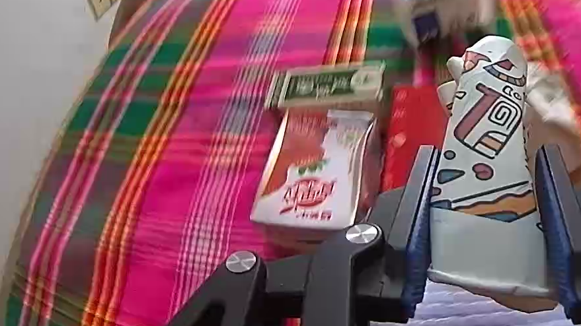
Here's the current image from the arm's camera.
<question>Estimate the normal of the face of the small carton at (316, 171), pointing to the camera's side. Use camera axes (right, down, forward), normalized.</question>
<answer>[-0.22, -0.66, -0.72]</answer>
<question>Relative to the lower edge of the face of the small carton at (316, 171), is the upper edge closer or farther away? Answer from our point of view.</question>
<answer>Farther away</answer>
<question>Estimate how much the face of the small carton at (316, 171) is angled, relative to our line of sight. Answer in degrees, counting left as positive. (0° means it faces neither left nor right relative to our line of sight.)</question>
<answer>14</answer>
